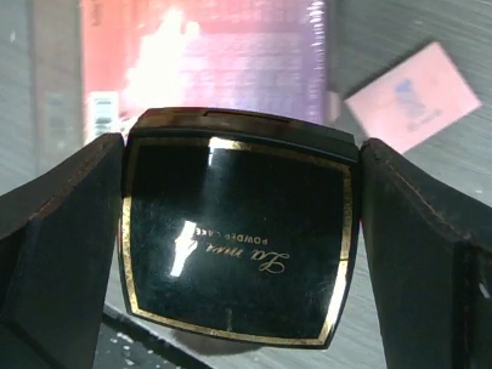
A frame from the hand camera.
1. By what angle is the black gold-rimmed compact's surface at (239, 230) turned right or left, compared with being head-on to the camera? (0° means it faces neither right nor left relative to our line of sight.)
Left by 6°.
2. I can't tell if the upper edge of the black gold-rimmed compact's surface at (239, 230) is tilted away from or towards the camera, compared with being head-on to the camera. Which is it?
Towards.
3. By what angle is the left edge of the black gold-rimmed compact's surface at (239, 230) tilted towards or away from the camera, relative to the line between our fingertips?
Away by 5°.
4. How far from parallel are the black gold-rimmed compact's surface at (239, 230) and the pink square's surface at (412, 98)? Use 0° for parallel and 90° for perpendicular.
12°.
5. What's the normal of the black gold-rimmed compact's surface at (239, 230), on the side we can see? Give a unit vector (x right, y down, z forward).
(-0.09, 0.38, -0.92)
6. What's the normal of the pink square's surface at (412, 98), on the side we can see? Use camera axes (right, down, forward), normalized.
(-0.22, 0.22, -0.95)
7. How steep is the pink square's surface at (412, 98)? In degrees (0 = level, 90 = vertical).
1°.
